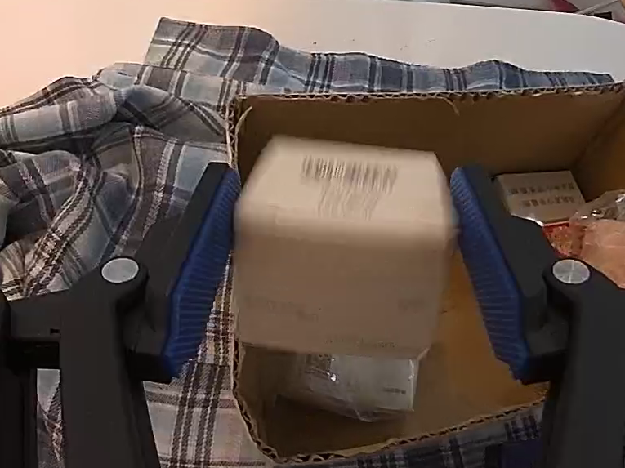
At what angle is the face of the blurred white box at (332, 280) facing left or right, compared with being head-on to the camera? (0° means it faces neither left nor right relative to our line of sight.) Left by 2 deg.
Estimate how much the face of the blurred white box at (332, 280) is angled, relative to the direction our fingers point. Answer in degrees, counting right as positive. -1
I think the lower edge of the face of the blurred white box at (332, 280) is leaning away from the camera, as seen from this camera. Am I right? Yep.
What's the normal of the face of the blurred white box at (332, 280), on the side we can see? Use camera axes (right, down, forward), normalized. [-0.06, 0.53, -0.85]
